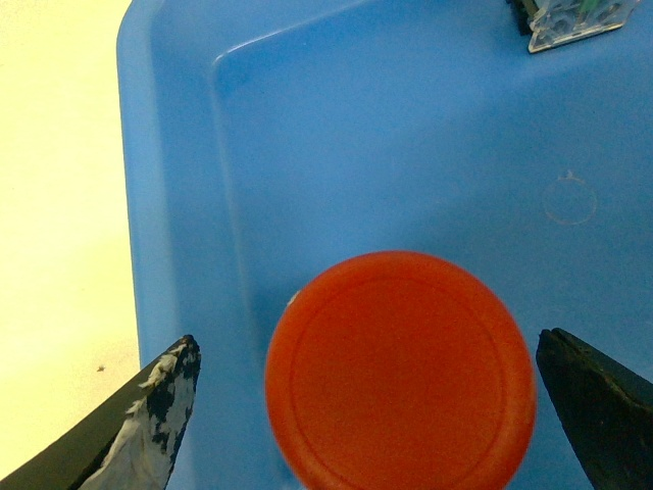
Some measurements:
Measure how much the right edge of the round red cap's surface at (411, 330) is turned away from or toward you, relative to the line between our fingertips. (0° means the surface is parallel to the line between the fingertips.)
toward me by 6 degrees
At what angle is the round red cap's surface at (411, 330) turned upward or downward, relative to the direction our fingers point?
upward by 42 degrees
